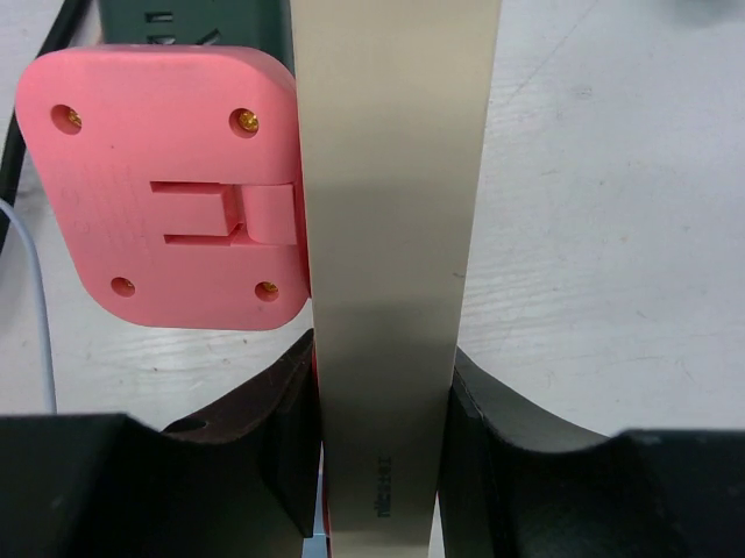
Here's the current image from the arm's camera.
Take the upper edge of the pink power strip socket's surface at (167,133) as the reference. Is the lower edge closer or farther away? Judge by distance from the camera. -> Farther away.
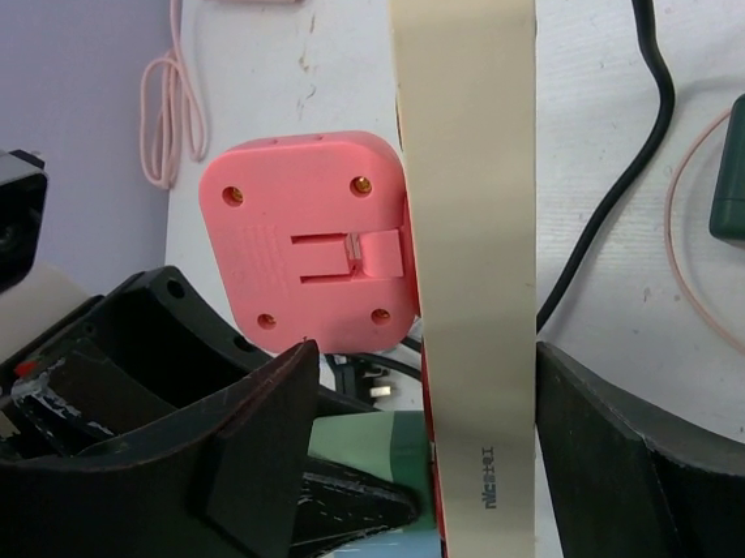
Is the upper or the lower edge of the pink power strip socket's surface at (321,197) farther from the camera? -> Lower.
